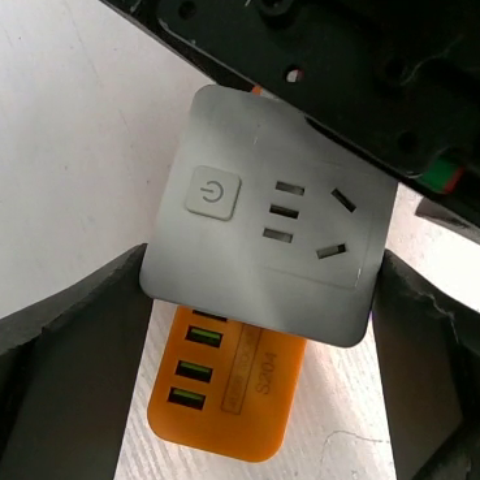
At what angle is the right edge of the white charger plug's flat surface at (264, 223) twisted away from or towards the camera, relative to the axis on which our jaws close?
1 degree away
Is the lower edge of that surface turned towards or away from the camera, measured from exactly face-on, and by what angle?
8 degrees towards
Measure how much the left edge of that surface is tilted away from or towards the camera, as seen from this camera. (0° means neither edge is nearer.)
1 degree away
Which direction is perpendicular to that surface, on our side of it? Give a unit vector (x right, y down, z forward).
(-0.06, -0.11, -0.99)
